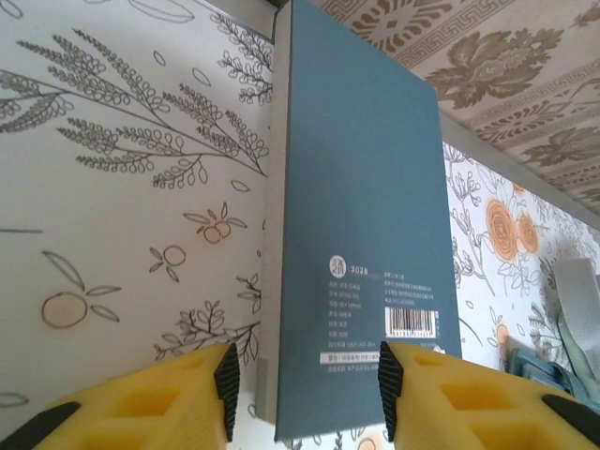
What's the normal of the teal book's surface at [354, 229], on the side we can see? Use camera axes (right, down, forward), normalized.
[0.58, -0.21, -0.78]
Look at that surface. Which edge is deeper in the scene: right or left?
Right
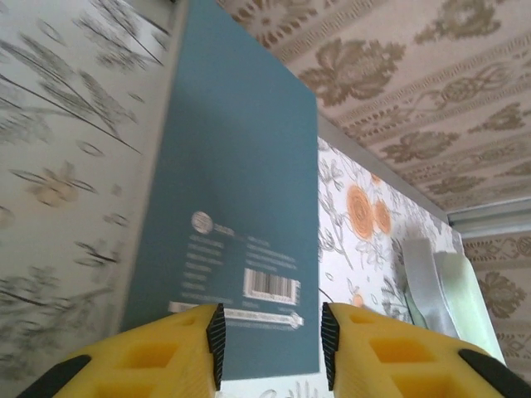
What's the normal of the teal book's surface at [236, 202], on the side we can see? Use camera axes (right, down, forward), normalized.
[0.71, -0.22, -0.67]
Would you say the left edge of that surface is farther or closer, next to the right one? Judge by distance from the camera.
Closer
